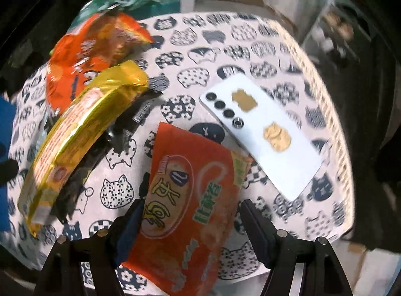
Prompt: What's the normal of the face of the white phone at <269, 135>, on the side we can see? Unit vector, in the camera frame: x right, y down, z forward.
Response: x=-0.03, y=-0.30, z=-0.95

